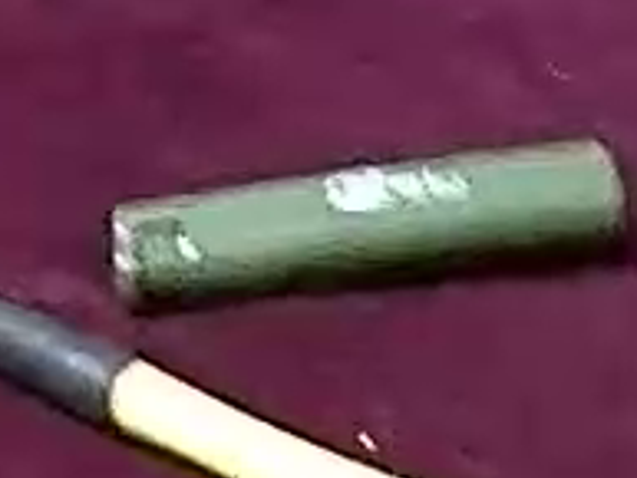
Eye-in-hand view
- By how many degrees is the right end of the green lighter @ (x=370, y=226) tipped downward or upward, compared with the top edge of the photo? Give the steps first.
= Ends: right (x=633, y=193); left (x=110, y=267)
Result: 8° up
